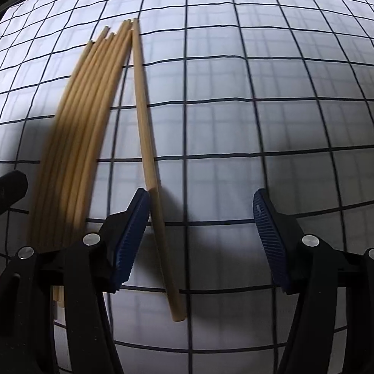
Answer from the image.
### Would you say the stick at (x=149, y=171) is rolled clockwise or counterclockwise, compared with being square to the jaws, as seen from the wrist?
Counterclockwise

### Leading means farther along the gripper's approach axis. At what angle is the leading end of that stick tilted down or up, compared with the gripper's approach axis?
Up by 51°

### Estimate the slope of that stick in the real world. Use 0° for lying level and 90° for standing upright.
0°

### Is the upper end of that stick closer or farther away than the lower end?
Farther away

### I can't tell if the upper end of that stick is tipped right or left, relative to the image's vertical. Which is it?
Left

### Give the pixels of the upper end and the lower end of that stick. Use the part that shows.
(x=136, y=18) and (x=180, y=321)

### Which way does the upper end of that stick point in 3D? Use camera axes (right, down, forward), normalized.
[-0.19, -0.95, 0.23]

